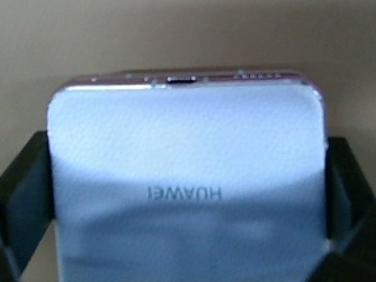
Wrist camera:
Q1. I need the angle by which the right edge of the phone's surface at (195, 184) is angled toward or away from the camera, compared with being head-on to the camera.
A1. toward the camera by 6 degrees

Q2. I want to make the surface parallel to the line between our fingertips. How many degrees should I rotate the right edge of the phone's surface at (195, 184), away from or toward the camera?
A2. turn it away from the camera by 3 degrees

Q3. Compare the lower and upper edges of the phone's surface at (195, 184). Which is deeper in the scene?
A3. the lower edge

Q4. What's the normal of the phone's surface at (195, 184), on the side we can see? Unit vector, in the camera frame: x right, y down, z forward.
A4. x=-0.11, y=0.35, z=-0.93

